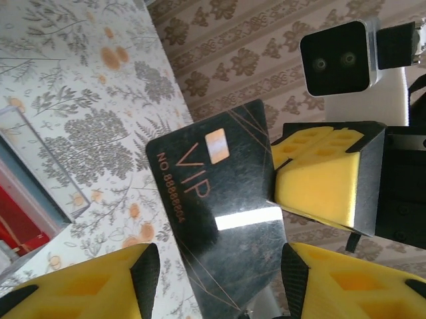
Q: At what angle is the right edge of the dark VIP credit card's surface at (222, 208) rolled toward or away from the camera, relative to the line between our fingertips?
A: away by 37 degrees
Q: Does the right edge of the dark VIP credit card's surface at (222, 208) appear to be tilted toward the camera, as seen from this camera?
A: no
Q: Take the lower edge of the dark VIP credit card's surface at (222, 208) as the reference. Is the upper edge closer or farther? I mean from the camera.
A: closer
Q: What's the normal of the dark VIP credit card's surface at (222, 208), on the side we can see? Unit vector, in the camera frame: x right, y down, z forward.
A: [0.59, 0.13, -0.80]
